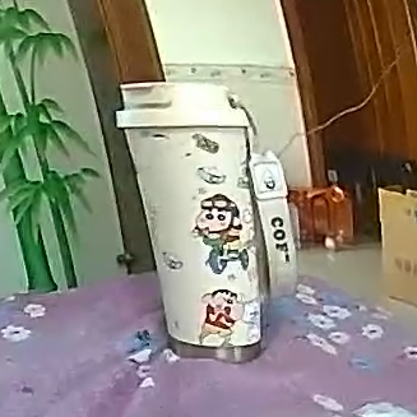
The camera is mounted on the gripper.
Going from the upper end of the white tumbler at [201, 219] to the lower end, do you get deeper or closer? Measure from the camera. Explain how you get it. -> Ends: lower [220, 360]; upper [171, 81]
Axis, upper to lower (right, down, forward): [0.09, 0.98, 0.16]
Result: Deeper
